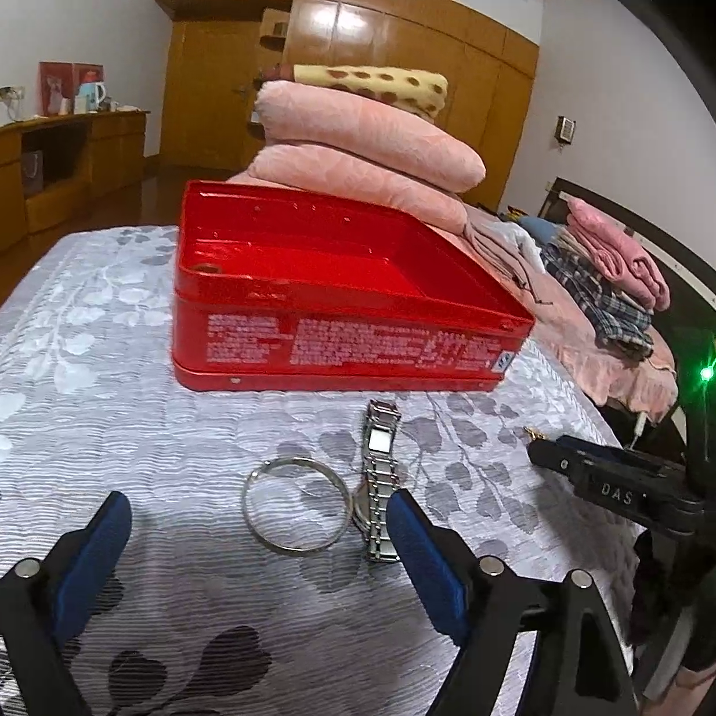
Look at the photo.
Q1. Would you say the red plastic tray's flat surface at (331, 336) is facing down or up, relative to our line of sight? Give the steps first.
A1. Normal (right, down, forward): x=0.34, y=0.63, z=-0.70
Result: Down

